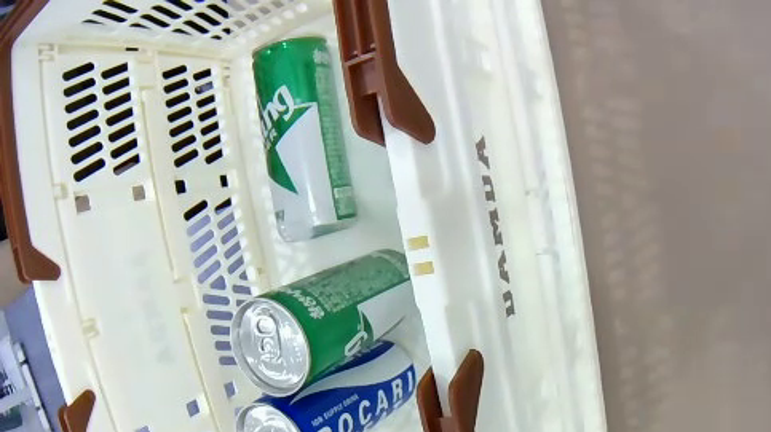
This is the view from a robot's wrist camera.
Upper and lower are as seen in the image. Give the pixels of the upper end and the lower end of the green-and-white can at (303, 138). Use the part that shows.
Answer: (287, 40) and (321, 235)
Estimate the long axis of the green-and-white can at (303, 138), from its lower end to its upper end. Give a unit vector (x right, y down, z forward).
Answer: x=-0.19, y=-0.98, z=-0.06
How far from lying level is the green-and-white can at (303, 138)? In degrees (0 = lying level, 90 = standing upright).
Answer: 3 degrees
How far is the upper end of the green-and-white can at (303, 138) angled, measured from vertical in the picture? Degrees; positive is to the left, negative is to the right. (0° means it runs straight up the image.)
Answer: 10
